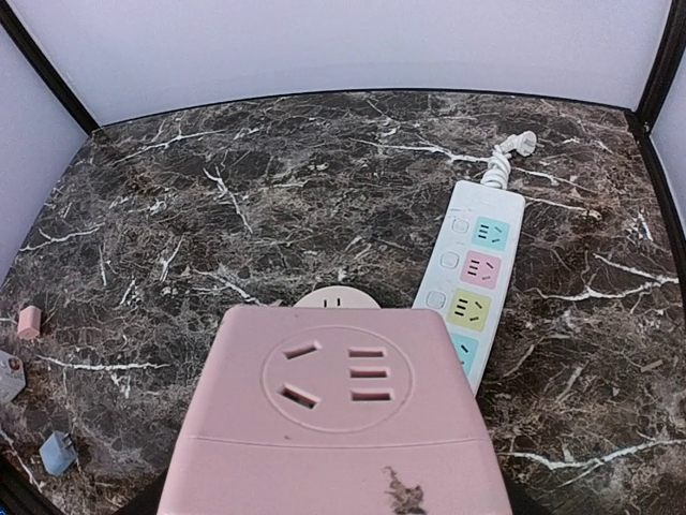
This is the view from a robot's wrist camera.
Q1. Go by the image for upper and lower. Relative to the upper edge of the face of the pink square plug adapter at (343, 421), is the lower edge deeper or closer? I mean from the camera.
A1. closer

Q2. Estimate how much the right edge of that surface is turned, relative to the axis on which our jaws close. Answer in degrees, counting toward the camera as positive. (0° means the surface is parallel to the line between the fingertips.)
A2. -2

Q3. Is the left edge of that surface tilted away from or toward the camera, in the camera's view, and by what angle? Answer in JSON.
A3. {"direction": "toward", "degrees": 4}

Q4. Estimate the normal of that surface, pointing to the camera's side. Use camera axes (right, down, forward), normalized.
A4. [0.04, -0.89, -0.46]

